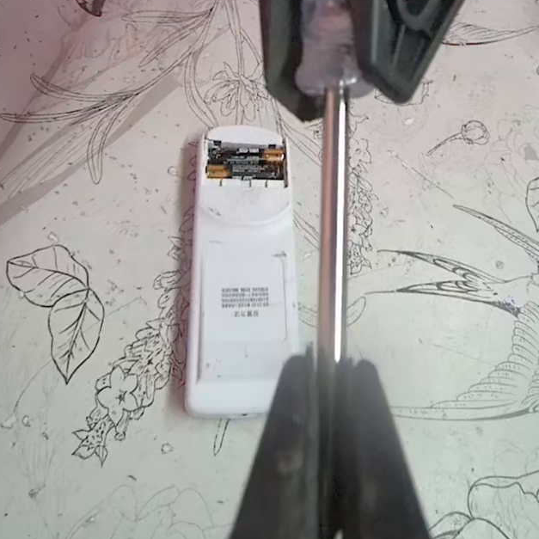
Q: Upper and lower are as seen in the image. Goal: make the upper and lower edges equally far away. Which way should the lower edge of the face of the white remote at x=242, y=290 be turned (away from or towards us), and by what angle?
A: turn it 20° away from us
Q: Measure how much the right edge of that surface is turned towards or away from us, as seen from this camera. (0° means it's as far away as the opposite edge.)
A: 7° away
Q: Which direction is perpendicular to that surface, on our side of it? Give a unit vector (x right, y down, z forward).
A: [0.15, -0.37, -0.92]
